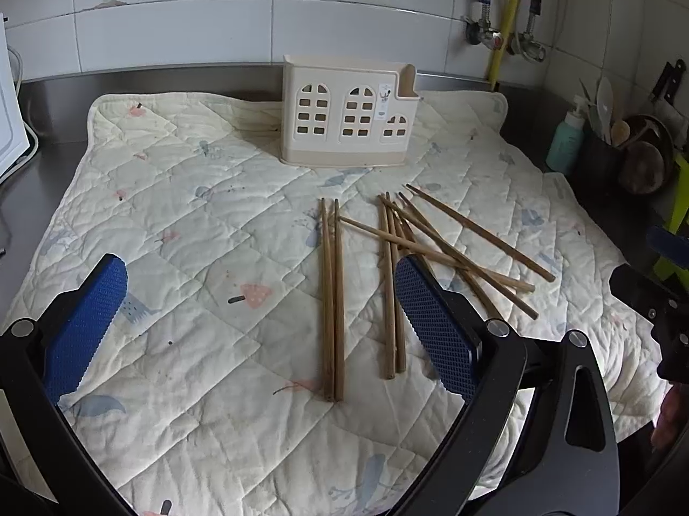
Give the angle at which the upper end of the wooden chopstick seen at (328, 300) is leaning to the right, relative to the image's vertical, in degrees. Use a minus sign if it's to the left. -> -1
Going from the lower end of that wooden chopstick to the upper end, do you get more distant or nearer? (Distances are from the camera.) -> more distant
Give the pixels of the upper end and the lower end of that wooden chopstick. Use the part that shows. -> (323, 198) and (328, 401)
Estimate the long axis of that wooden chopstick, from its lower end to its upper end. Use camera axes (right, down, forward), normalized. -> (-0.08, -0.73, 0.68)
